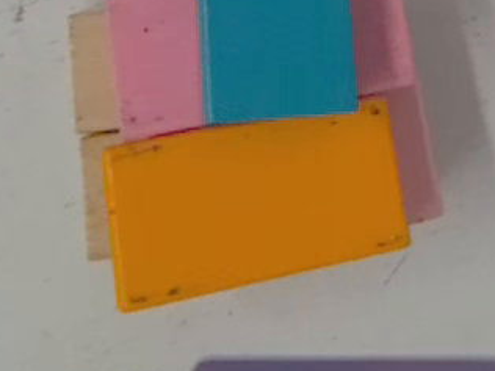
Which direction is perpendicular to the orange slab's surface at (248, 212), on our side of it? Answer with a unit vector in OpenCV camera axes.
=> [0.16, 0.10, -0.98]
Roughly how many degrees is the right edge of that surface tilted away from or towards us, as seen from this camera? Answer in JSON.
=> {"direction": "away", "degrees": 9}
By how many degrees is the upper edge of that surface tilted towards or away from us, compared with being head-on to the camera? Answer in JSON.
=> {"direction": "towards", "degrees": 7}
